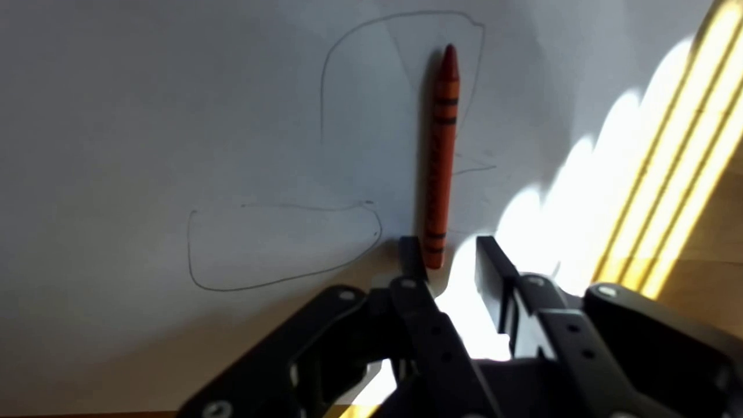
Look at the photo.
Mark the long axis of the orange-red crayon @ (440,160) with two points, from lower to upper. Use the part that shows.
(431,268) and (450,44)

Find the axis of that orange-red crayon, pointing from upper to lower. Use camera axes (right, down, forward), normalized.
(-0.01, 0.90, 0.44)

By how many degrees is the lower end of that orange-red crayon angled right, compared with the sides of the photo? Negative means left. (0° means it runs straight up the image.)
-5

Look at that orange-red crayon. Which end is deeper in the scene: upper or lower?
The lower end.

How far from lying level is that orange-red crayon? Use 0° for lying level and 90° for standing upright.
1°.

